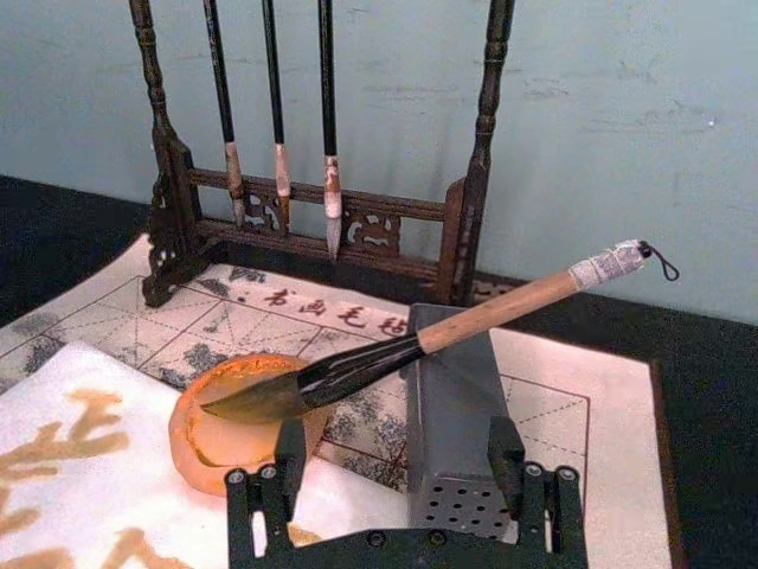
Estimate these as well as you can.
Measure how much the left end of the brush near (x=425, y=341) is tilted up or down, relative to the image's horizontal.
22° down
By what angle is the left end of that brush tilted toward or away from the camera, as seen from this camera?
17° away
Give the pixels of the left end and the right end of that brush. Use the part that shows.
(x=209, y=428) and (x=651, y=249)
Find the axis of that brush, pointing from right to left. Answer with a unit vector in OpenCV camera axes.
(-0.88, 0.40, 0.27)
